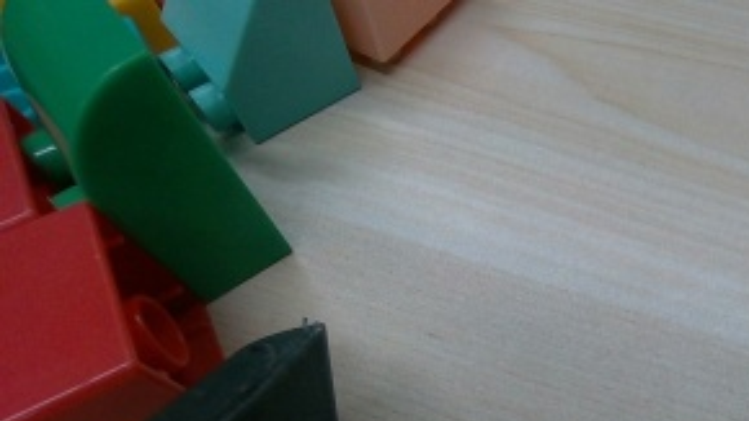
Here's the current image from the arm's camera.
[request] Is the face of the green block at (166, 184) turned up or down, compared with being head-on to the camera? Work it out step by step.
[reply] Normal (right, down, forward): x=0.50, y=0.59, z=-0.63
Result: Down
